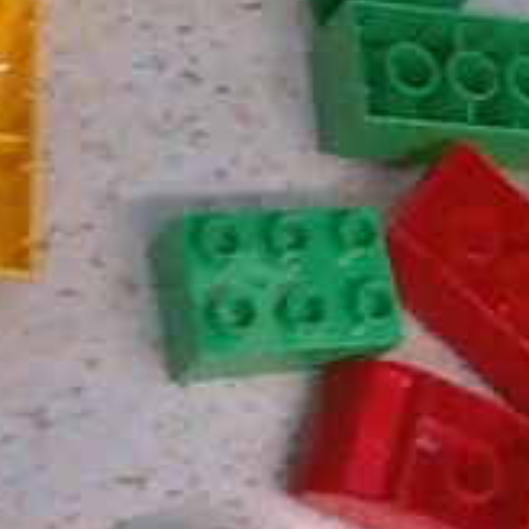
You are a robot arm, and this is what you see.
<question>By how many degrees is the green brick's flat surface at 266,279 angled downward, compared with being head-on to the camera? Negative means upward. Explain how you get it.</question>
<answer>Normal (right, down, forward): x=0.37, y=-0.37, z=-0.85
Result: -23</answer>
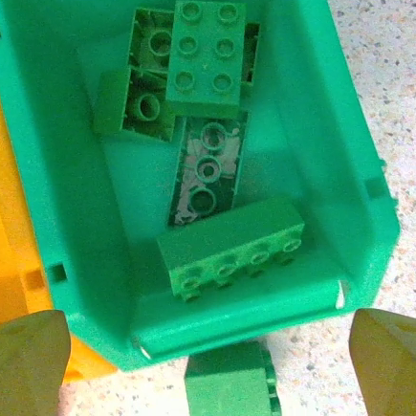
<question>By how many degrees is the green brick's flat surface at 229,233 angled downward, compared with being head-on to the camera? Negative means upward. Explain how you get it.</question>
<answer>Normal (right, down, forward): x=-0.07, y=-0.62, z=-0.78
Result: -34</answer>
